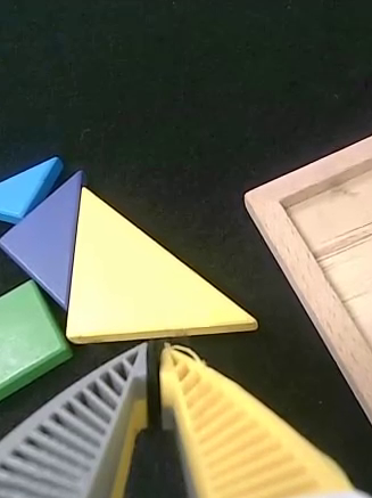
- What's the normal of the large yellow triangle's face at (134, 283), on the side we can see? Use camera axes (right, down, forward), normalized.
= (-0.19, -0.48, -0.85)
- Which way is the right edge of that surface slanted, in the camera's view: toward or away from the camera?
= toward the camera
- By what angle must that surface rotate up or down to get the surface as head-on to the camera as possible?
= turn it down by 26°
